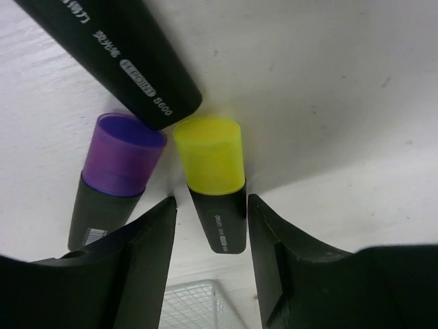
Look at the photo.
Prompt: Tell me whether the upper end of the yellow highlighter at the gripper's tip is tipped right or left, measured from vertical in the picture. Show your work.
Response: Ends: upper (204, 116); lower (229, 255)
Result: left

